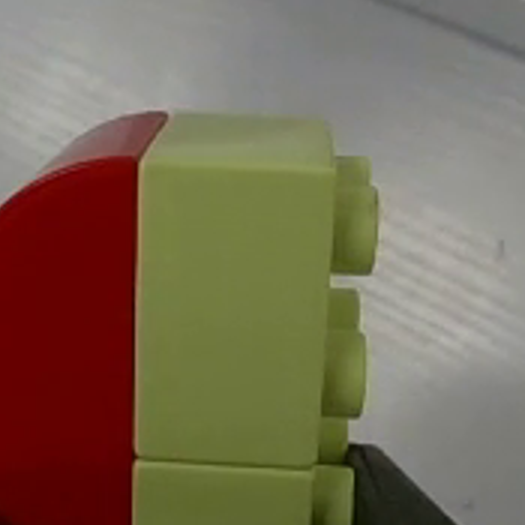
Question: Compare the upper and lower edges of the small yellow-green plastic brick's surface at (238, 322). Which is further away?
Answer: Lower

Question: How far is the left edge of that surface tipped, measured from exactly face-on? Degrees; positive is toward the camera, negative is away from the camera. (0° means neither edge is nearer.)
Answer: -3

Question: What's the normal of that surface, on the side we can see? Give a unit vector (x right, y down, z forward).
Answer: [-0.02, 0.23, -0.97]

